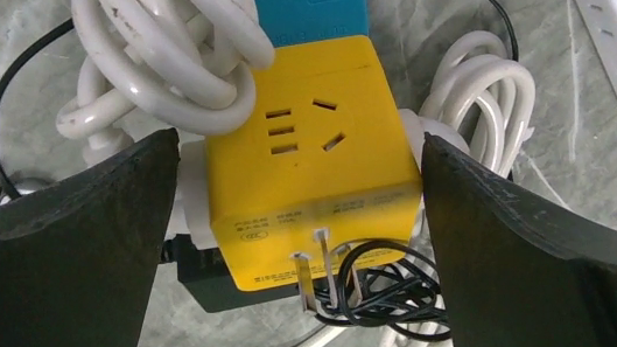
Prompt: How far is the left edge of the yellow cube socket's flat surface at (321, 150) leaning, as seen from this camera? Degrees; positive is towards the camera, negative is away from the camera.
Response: -2

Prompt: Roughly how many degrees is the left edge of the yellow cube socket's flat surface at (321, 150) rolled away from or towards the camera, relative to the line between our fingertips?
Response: away from the camera by 2°

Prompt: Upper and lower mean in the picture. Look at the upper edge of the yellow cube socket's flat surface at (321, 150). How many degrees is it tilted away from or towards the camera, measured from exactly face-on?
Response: away from the camera by 25°

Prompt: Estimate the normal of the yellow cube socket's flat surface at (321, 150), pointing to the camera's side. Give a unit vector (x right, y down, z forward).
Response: (-0.06, -0.38, -0.92)

